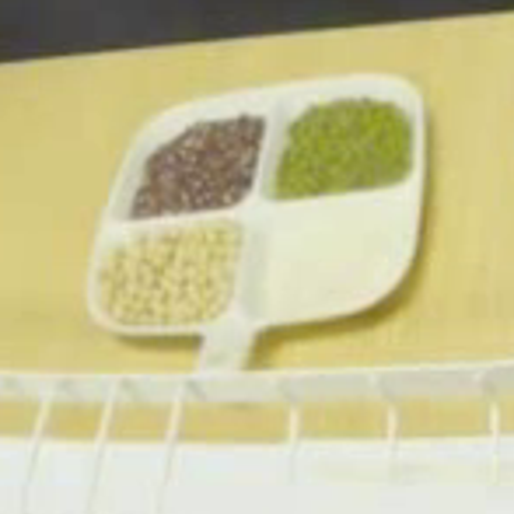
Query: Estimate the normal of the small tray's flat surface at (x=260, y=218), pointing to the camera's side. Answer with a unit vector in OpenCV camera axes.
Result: [-0.36, -0.65, -0.67]
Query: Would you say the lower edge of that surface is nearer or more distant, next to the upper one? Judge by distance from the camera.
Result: Nearer
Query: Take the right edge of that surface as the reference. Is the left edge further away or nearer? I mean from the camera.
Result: Further away
